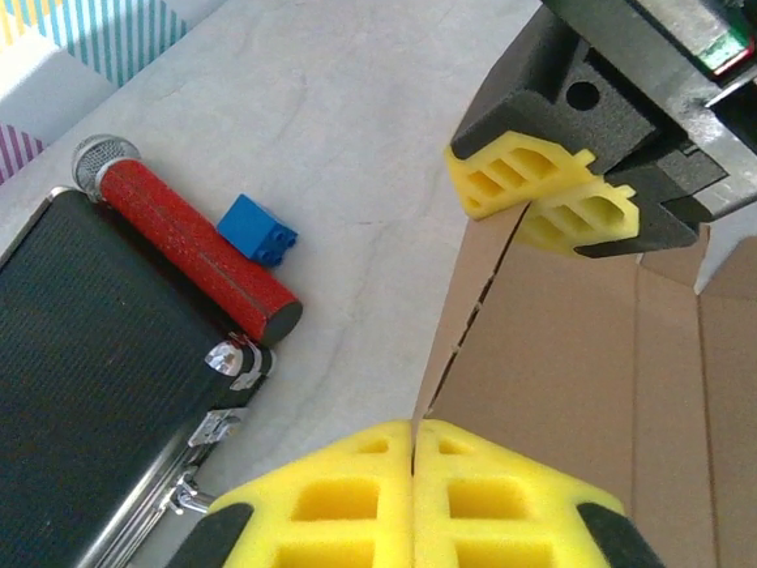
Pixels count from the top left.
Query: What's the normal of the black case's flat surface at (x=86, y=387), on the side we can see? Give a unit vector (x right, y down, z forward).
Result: x=-0.32, y=-0.16, z=-0.93
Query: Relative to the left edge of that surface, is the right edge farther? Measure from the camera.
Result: No
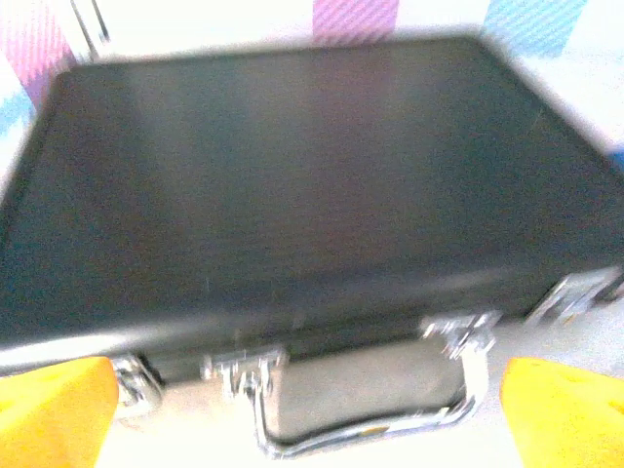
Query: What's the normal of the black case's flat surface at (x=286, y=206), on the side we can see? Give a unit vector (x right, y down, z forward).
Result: x=0.02, y=-0.63, z=-0.78
